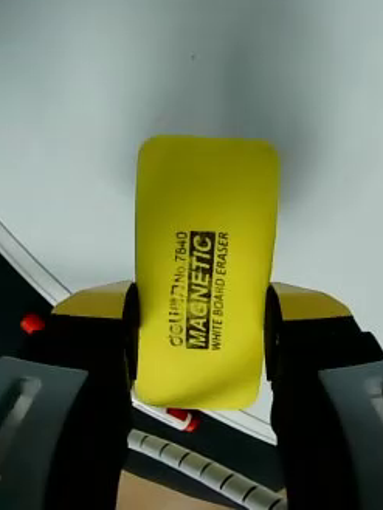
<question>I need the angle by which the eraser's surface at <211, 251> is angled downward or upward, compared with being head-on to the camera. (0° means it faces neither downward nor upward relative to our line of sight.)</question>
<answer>Down by 7°.</answer>
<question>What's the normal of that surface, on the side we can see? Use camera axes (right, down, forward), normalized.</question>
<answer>[-0.02, 0.14, -0.99]</answer>
